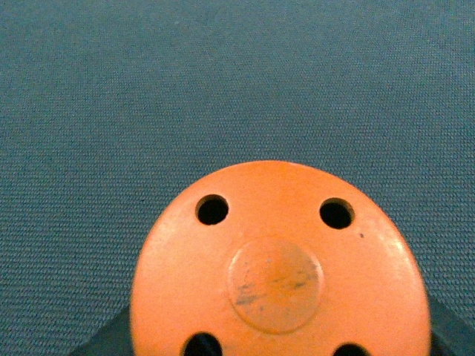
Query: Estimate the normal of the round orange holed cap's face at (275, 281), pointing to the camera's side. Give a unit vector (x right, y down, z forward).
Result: (-0.05, -0.35, -0.94)
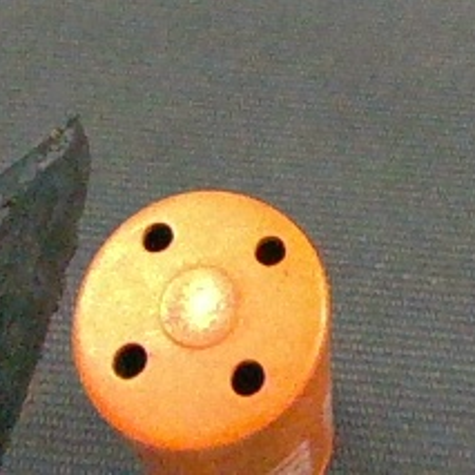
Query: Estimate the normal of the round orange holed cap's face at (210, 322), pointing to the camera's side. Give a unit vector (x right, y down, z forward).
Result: (-0.07, -0.44, -0.90)
